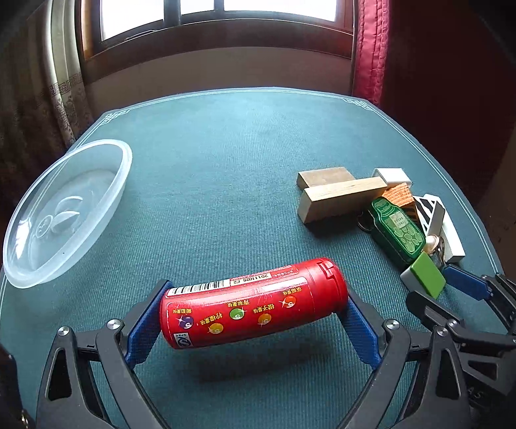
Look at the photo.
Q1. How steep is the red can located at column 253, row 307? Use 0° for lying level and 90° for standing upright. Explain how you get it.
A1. Ends: right column 343, row 278; left column 160, row 324
Axis, left to right (right, down, forward): [0.96, -0.20, 0.18]
Up: [0.03, -0.64, -0.76]
Result: 2°

